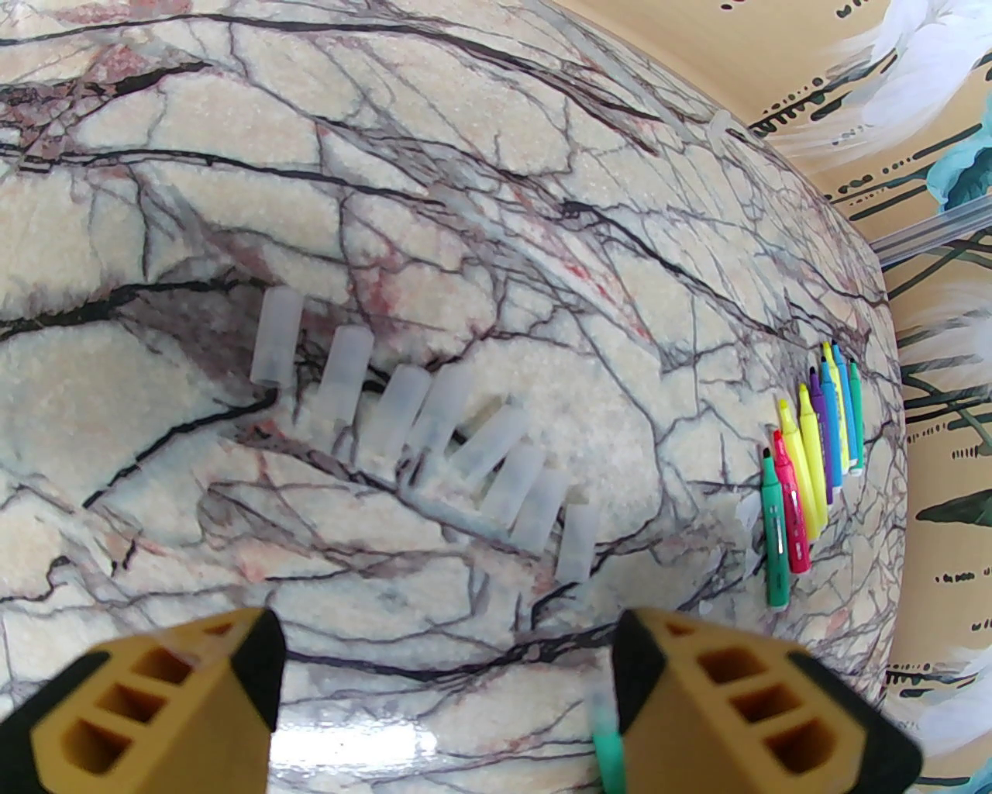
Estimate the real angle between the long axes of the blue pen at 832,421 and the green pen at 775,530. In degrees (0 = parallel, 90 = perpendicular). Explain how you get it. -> Ends: upper 824,357; lower 836,486
Axis, lower to upper (right, down, forward): x=0.01, y=-0.97, z=0.22
Other ends: upper 766,448; lower 778,611
Other axis, lower to upper: x=-0.18, y=-0.98, z=0.09
Result: 13°
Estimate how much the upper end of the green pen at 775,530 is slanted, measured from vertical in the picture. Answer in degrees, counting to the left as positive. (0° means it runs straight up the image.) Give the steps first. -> Ends: upper 766,448; lower 778,611
Result: 4
